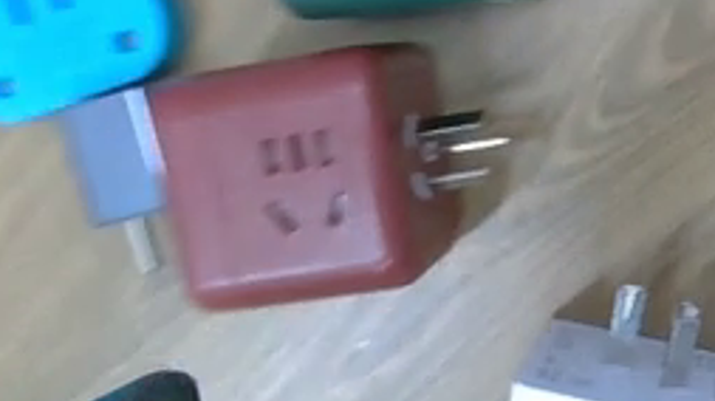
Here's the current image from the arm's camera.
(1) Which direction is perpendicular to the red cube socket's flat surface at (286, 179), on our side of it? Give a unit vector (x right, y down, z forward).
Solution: [-0.30, 0.14, -0.94]
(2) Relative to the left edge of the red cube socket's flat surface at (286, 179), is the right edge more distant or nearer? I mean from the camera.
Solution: nearer
